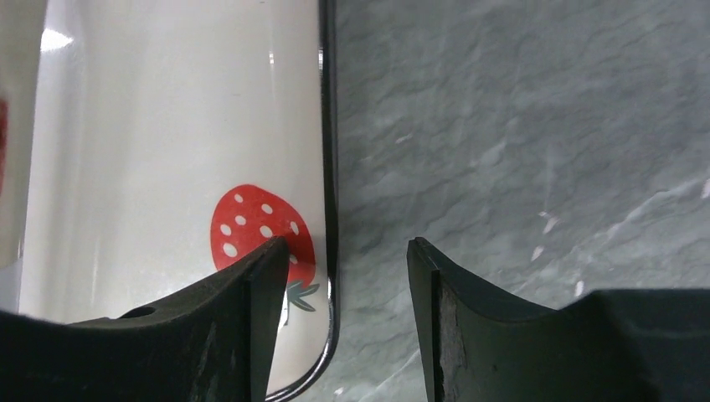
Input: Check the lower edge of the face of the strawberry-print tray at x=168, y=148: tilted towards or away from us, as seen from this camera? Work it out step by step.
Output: Normal (right, down, forward): [0.07, 0.28, -0.96]
Result: Away.
